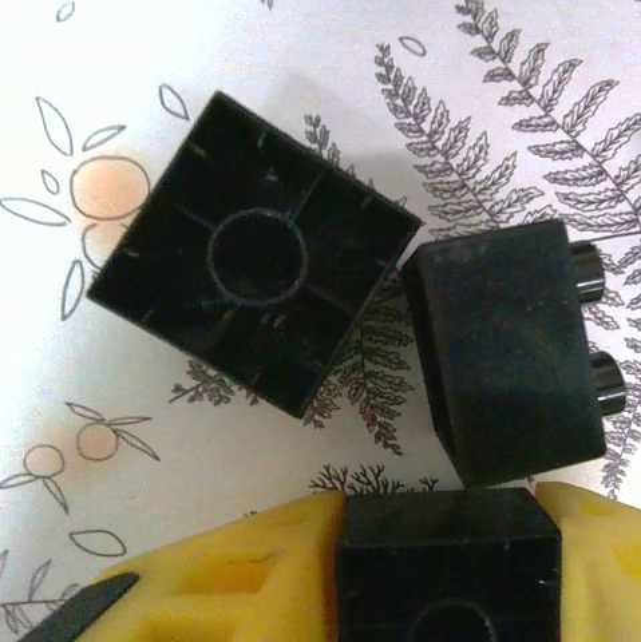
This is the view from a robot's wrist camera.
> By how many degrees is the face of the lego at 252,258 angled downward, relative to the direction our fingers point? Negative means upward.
-24
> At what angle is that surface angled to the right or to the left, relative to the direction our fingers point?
Right by 11 degrees.
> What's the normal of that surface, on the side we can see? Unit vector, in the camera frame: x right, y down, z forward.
x=-0.05, y=0.03, z=-1.00
